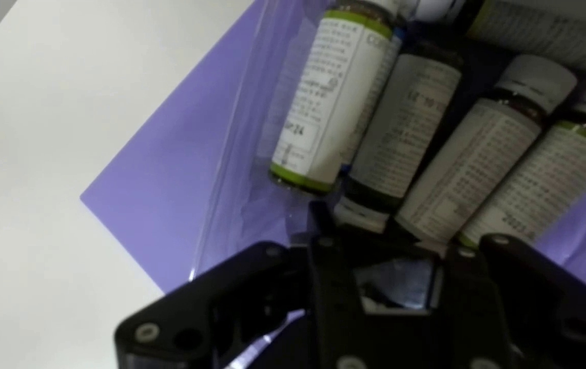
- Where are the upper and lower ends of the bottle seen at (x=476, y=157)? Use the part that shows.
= (x=548, y=59) and (x=416, y=238)
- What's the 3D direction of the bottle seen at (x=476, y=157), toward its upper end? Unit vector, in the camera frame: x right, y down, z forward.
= [0.53, -0.84, -0.15]
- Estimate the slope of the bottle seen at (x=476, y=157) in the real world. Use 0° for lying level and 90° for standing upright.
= 3°
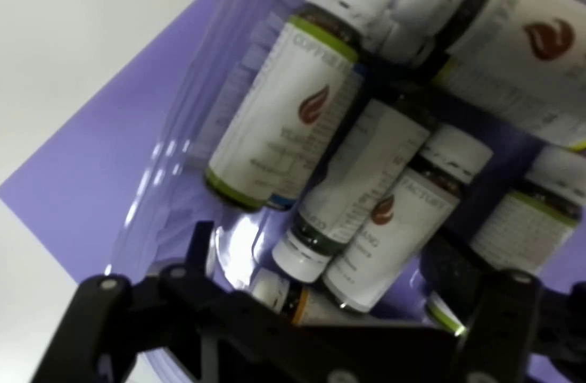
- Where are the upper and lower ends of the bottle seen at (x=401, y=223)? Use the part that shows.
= (x=471, y=137) and (x=338, y=303)
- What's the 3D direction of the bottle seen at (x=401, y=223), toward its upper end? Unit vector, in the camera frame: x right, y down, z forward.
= [0.54, -0.81, -0.25]
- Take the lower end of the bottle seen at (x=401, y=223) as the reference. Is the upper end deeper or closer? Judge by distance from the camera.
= closer
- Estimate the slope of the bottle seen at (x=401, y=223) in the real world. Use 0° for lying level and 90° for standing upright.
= 1°
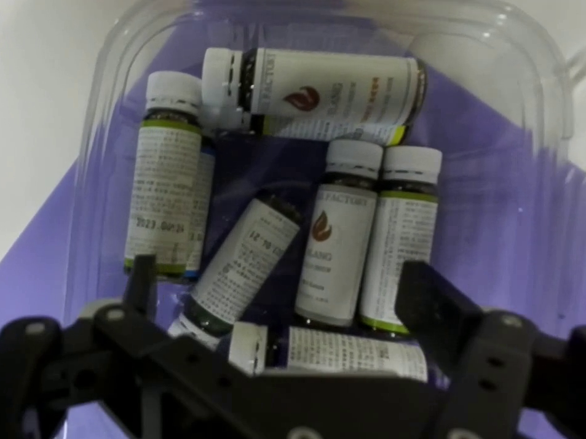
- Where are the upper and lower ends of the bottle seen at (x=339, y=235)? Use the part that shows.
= (x=356, y=140) and (x=322, y=328)
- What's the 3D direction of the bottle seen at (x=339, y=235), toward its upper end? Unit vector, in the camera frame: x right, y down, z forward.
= [0.17, -0.98, 0.04]
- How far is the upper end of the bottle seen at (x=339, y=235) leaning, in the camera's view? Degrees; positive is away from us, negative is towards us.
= 1
